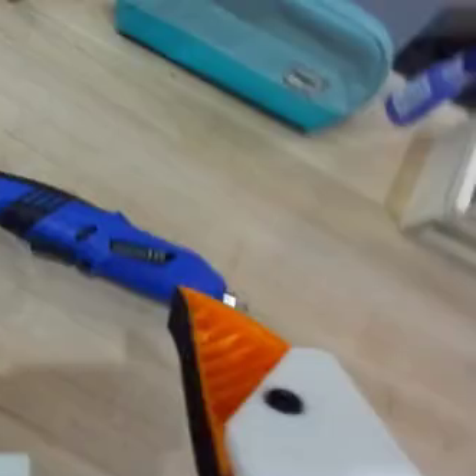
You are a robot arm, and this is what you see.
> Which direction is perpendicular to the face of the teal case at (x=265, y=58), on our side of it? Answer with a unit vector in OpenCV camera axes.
x=-0.08, y=0.61, z=-0.79
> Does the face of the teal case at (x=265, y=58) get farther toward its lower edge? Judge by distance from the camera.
Yes.
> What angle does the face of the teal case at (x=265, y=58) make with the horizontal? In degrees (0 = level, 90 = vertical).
60 degrees.
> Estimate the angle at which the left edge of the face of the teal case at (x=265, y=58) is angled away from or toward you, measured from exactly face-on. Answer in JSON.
{"direction": "away", "degrees": 1}
